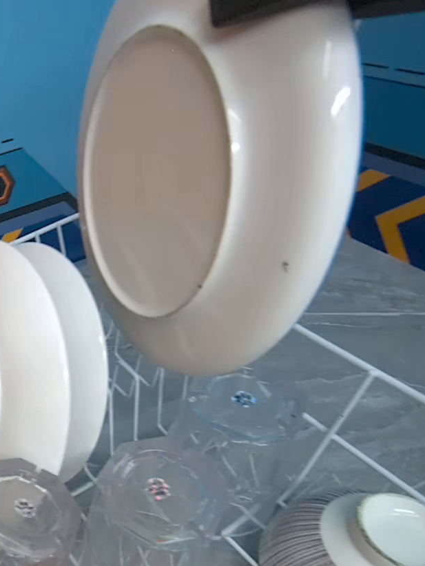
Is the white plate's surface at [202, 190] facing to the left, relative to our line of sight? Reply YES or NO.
YES
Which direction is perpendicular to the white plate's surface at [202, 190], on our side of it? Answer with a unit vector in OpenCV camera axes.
x=-0.71, y=0.12, z=-0.69
